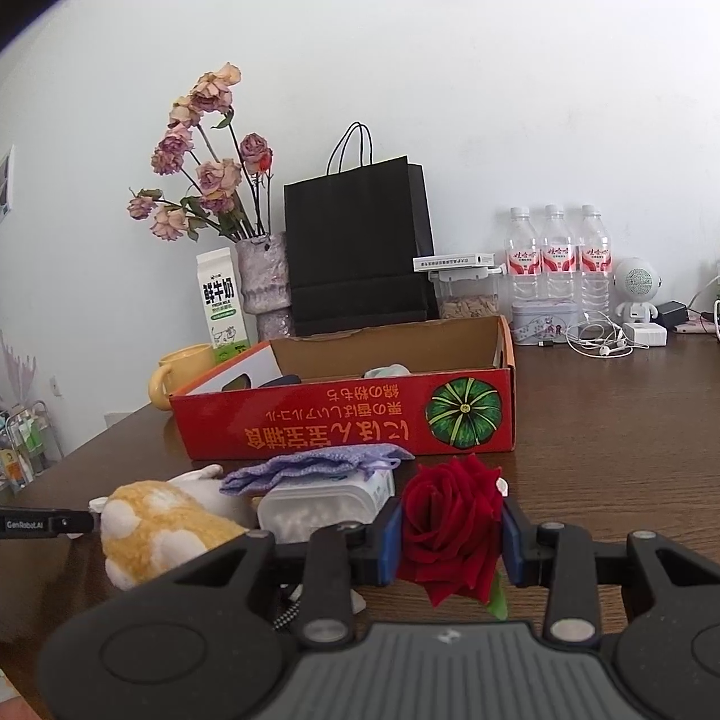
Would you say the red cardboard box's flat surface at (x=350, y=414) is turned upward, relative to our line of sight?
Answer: No.
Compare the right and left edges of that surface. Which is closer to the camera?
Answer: The right edge.
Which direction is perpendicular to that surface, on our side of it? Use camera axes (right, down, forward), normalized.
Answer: (-0.27, 0.32, -0.91)
